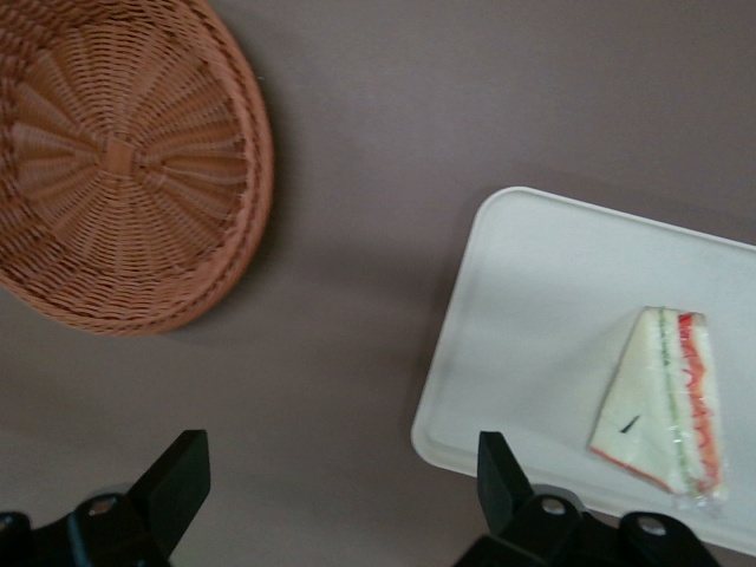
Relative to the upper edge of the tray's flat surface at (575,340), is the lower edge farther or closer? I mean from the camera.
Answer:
Farther
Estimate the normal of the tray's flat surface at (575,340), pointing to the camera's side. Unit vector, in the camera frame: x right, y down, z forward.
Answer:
x=-0.13, y=0.23, z=-0.96
